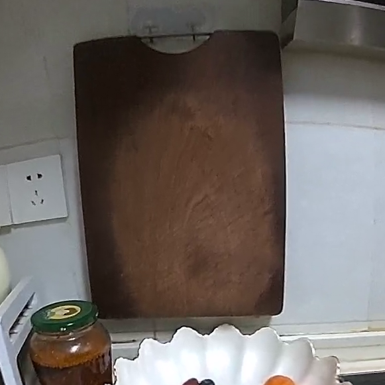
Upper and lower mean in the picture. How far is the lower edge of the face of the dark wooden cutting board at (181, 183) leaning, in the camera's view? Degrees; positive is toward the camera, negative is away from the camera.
-3
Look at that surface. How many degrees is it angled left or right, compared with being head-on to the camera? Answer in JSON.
{"direction": "left", "degrees": 2}
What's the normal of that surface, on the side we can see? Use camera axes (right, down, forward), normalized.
(-0.01, 0.08, -1.00)
